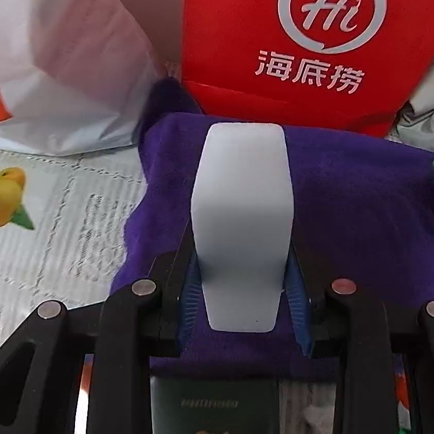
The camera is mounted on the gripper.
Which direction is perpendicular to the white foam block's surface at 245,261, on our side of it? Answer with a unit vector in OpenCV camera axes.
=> (-0.05, 0.66, -0.75)
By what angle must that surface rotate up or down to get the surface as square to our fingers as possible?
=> Turn it up by 13 deg.
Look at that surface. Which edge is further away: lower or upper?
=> The lower edge.
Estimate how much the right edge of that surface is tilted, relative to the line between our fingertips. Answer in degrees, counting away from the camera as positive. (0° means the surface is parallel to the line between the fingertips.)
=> 1
